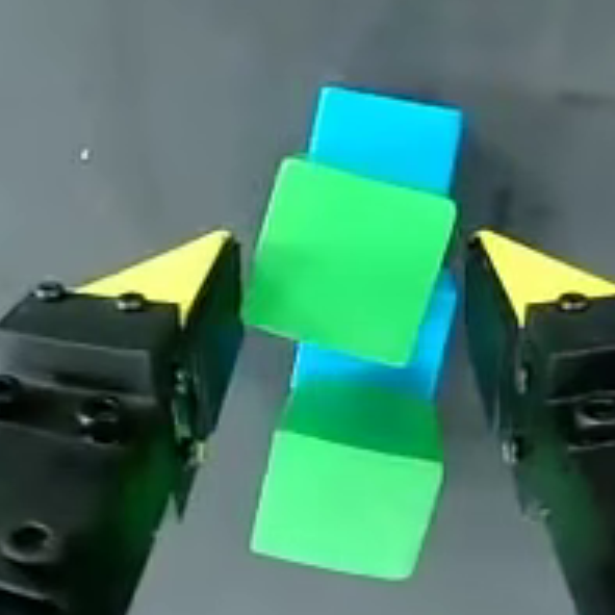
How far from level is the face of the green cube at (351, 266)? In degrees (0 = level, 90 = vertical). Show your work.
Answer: Normal (right, down, forward): (-0.13, 0.26, -0.96)
Up: (-0.14, 0.26, -0.96)
Result: 0 deg
